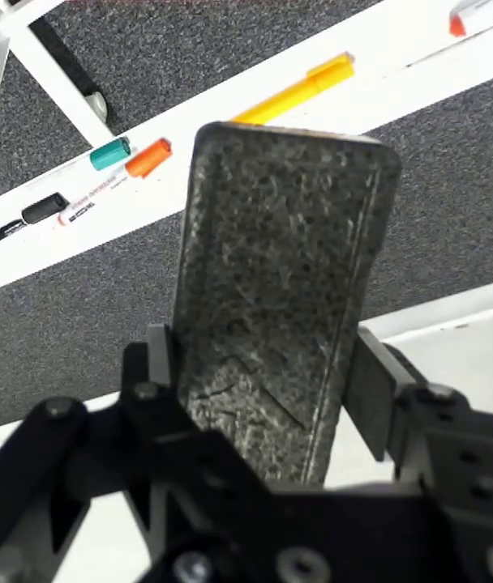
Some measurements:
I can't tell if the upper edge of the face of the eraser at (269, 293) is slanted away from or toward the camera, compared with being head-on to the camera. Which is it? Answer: toward the camera
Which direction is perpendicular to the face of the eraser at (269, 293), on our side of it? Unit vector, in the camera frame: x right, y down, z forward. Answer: x=0.06, y=0.21, z=-0.98
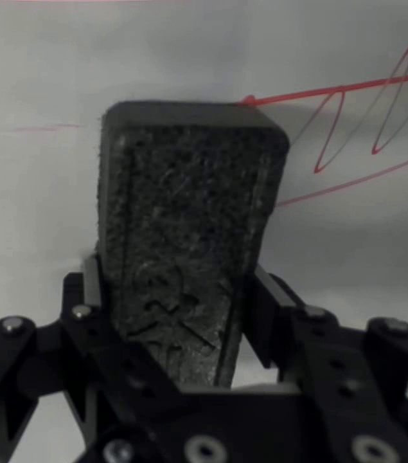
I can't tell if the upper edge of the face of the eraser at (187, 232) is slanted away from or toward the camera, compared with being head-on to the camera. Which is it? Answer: toward the camera
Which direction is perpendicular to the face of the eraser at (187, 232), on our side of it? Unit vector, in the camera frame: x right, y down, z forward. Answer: x=0.30, y=0.36, z=-0.88
